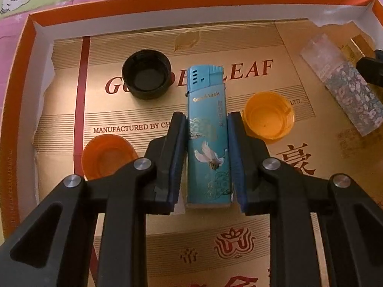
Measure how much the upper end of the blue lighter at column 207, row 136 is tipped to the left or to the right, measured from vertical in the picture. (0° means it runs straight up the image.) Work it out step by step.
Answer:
Ends: upper column 205, row 65; lower column 210, row 207
Result: to the left by 2 degrees
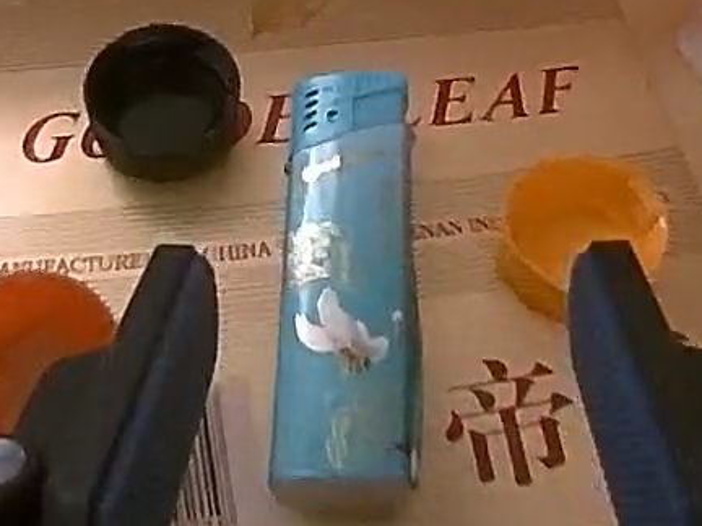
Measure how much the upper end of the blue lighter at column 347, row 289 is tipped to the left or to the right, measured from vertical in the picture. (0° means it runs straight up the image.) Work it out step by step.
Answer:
Ends: upper column 351, row 70; lower column 346, row 507
Result: to the right by 1 degree
